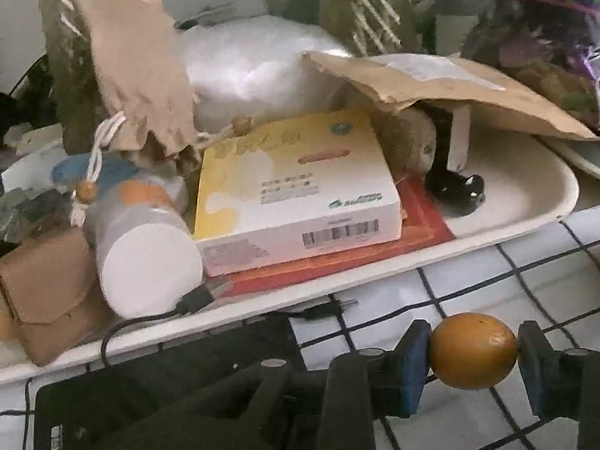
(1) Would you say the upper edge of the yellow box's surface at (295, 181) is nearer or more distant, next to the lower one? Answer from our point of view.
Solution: More distant
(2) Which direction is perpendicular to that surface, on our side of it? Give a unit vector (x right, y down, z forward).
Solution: (-0.15, -0.70, -0.70)
